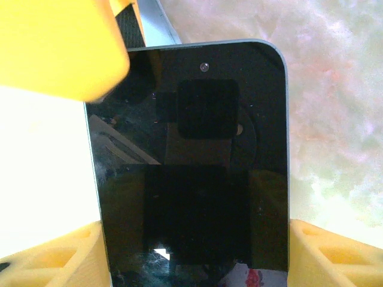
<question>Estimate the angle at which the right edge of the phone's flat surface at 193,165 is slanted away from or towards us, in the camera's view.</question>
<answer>0 degrees</answer>
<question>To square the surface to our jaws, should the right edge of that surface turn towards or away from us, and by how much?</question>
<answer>0 degrees</answer>
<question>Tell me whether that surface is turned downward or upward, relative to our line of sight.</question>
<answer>Down</answer>
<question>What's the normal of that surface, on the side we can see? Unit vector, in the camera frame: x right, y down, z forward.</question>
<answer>[-0.01, 0.11, -0.99]</answer>
